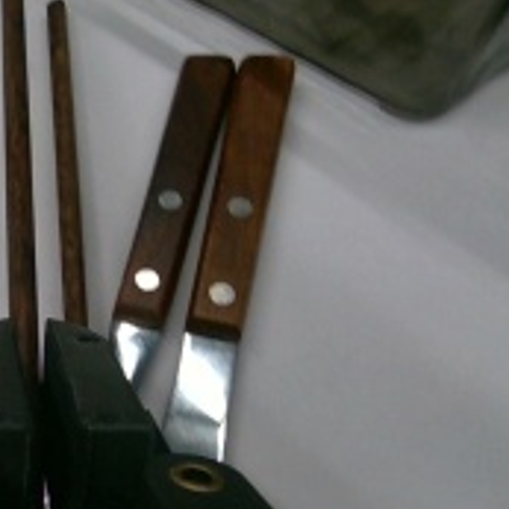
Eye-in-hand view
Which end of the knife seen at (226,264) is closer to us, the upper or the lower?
lower
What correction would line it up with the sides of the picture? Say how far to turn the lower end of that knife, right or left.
turn it 10° right
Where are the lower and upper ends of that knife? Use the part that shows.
(191,454) and (264,56)
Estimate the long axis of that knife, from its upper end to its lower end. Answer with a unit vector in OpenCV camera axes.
[-0.11, 0.85, -0.52]
